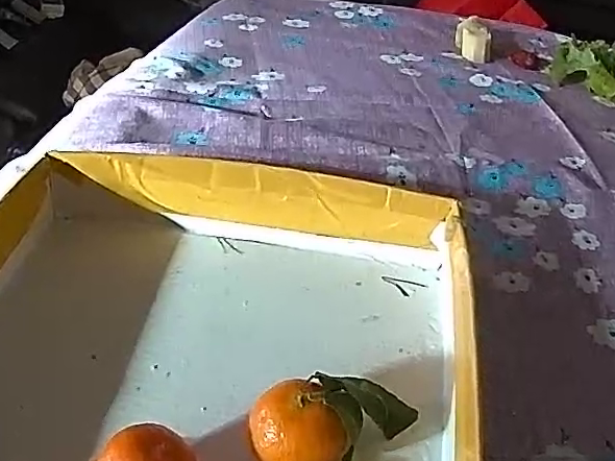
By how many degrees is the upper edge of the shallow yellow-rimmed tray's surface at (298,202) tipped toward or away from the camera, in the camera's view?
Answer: 21° toward the camera
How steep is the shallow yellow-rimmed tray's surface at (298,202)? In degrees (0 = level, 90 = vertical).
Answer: 78°
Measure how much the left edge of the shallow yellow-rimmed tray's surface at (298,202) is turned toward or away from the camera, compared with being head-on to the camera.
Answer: 9° away from the camera
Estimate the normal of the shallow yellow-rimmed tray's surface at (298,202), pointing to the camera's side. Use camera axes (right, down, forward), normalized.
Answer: (-0.13, 0.40, -0.91)
